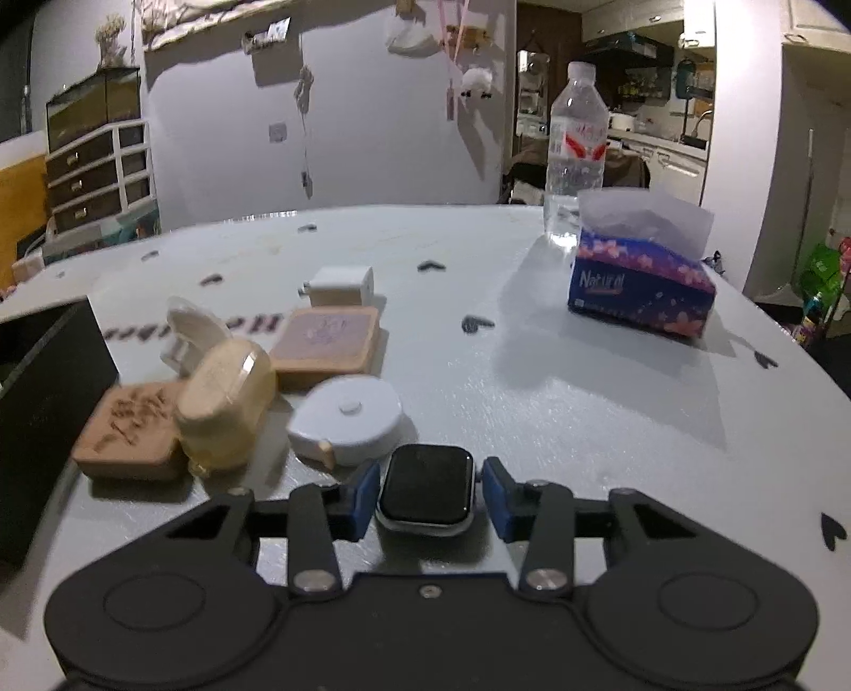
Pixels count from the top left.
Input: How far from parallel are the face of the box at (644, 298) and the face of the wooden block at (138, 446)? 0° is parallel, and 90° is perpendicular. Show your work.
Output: Normal (right, down, forward): (-0.43, 0.48, -0.77)
Other normal: (-0.01, -0.83, -0.55)
Result: 88 degrees
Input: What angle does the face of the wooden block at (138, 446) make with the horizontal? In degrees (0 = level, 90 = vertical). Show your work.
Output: Normal (right, down, forward): (-0.01, -0.83, -0.55)
Up: (-0.01, -0.83, -0.55)
Result: 0 degrees
